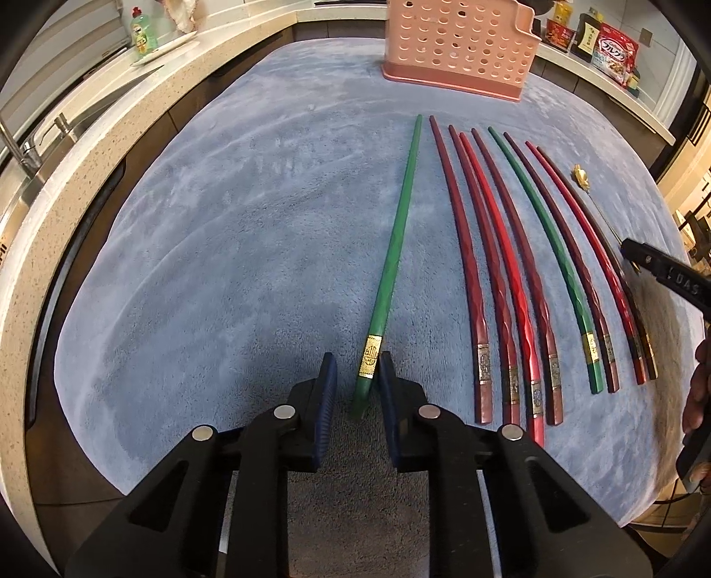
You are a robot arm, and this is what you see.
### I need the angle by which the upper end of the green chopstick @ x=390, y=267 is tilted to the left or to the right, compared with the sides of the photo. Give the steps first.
Ends: upper x=420, y=114; lower x=354, y=418
Result: 12° right.

